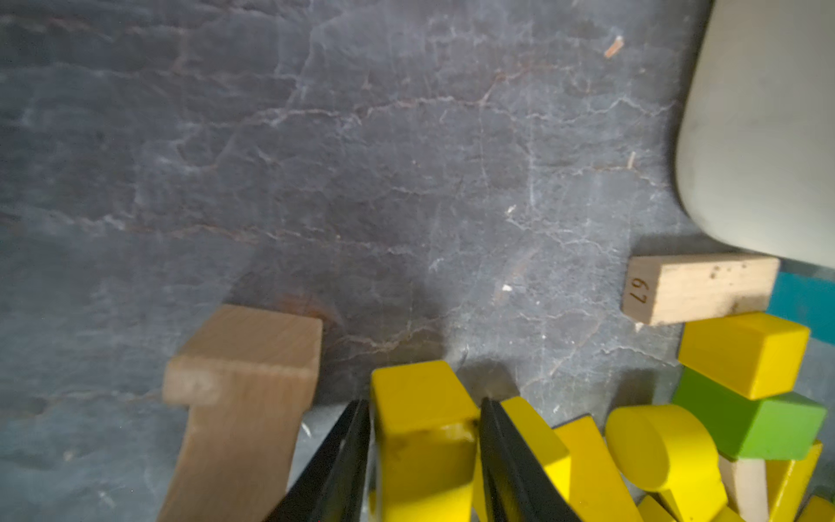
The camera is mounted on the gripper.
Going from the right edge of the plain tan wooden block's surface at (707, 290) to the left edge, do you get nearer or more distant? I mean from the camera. nearer
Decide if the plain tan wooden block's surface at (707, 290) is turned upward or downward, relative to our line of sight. downward
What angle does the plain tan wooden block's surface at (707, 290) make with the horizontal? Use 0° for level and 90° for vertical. 1°
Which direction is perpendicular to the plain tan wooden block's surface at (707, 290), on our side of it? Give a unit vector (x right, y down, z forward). x=0.27, y=0.22, z=-0.94
